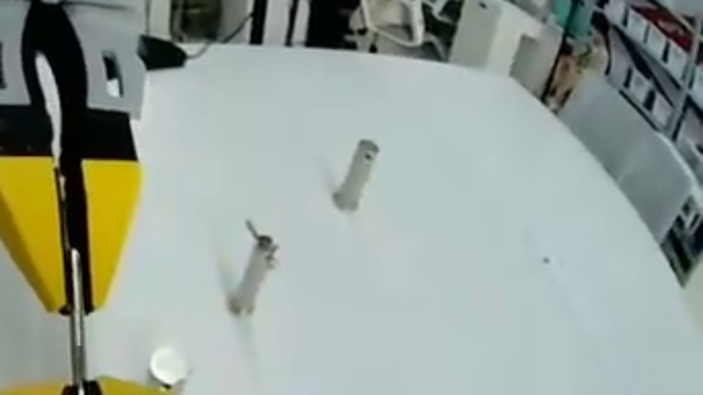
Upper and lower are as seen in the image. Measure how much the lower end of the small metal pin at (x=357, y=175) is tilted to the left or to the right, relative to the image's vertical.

Left by 23 degrees.

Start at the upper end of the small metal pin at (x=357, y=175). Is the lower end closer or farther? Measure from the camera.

Farther.

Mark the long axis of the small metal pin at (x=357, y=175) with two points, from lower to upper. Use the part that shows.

(x=342, y=210) and (x=371, y=141)

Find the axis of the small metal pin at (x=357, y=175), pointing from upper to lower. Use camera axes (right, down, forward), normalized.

[-0.36, 0.75, 0.56]

